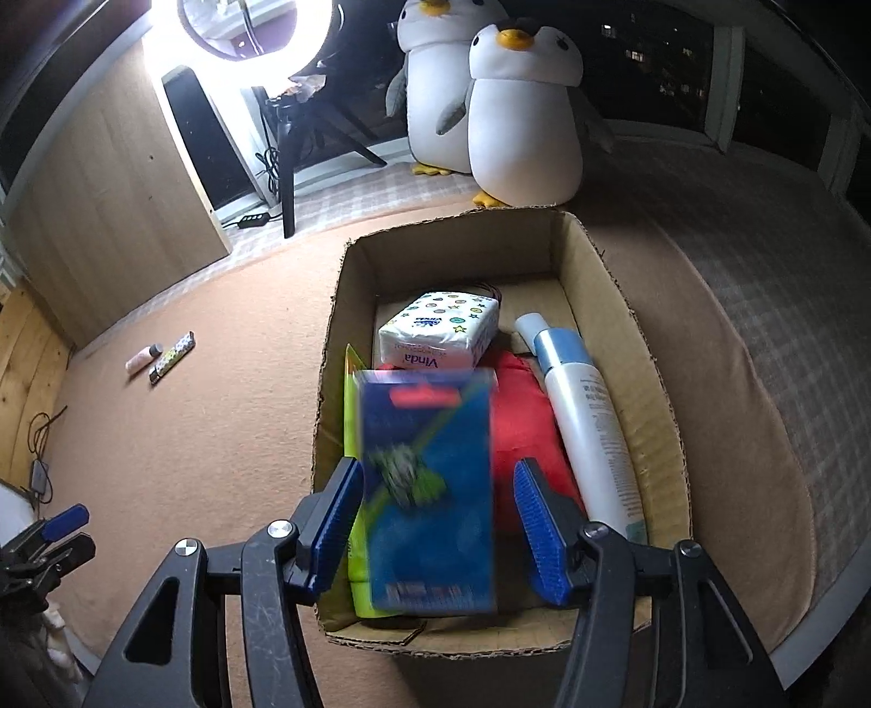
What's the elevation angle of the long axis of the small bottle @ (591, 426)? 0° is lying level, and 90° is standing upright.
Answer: 5°
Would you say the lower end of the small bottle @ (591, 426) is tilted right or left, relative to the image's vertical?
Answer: right
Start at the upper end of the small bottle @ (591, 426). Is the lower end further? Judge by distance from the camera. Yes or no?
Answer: no
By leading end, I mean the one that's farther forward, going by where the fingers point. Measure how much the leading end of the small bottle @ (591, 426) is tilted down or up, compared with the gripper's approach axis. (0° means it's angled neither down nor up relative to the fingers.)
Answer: up by 39°
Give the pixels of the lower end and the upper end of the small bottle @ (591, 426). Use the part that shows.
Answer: (627, 550) and (541, 306)
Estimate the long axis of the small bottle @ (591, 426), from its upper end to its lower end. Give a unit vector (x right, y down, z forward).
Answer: x=0.11, y=0.76, z=-0.64
